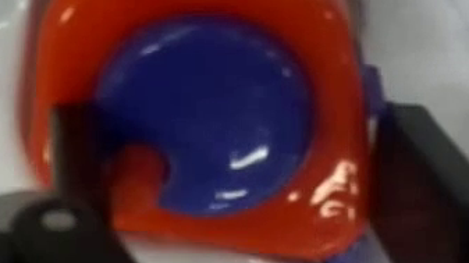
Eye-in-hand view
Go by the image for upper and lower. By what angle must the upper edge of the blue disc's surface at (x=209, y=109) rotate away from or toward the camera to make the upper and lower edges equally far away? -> Turn it 17 degrees away from the camera
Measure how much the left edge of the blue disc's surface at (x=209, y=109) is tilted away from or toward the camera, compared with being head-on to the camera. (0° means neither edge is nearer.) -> 4 degrees toward the camera
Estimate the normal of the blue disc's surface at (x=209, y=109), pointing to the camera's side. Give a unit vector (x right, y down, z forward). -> x=0.08, y=0.32, z=-0.95
